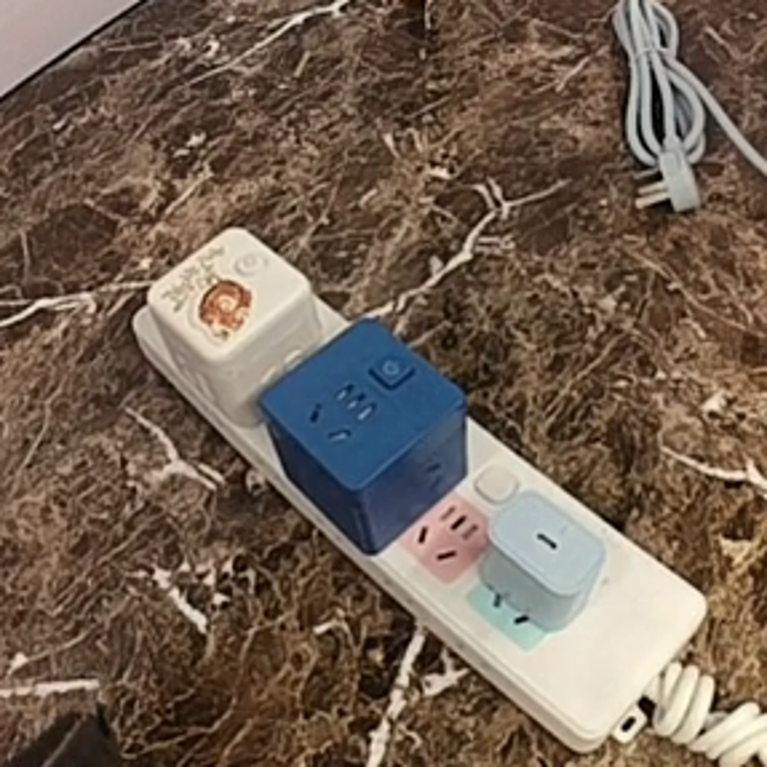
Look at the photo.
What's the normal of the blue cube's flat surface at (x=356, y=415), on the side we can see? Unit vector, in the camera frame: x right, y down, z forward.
(-0.10, -0.57, -0.81)
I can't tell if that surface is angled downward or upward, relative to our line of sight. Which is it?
up
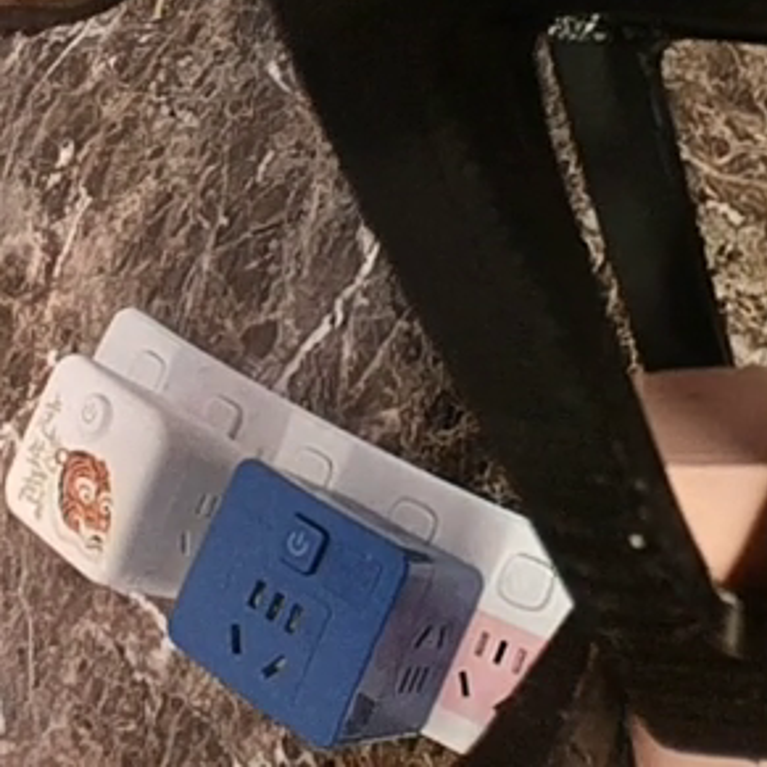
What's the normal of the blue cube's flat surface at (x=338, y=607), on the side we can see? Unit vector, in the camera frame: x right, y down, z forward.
(-0.41, -0.28, -0.87)
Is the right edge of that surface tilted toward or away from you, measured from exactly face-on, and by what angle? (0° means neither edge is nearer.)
28° toward
